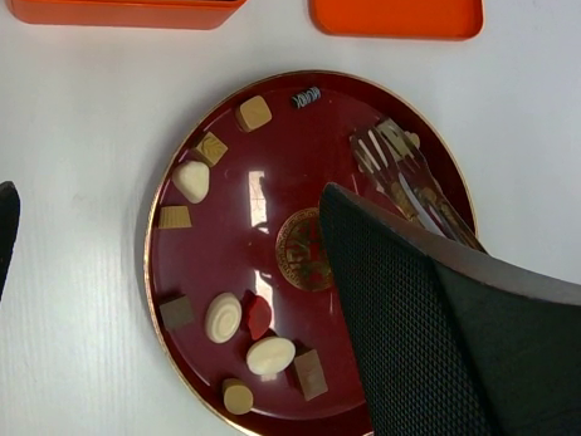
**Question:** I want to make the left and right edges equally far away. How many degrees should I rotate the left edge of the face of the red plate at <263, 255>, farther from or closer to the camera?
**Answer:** Turn it 24° farther from the camera.

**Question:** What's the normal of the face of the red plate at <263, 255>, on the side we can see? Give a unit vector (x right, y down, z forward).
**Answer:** [0.45, 0.04, -0.89]

